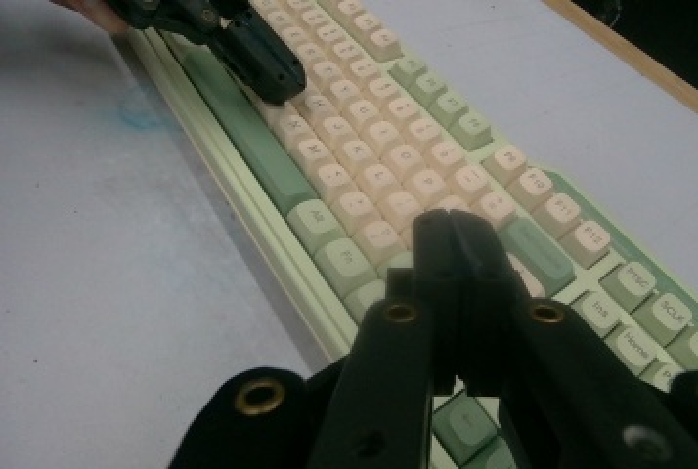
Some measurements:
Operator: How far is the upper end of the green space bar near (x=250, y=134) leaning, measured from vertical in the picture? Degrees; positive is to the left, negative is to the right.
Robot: 35
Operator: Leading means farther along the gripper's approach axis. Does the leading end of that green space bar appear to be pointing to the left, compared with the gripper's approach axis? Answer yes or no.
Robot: yes
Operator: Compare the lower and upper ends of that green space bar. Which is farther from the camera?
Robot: upper
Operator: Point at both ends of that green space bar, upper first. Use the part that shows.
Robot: (x=192, y=51) and (x=300, y=206)
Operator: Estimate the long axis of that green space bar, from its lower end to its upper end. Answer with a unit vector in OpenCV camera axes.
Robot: (-0.52, -0.71, 0.47)
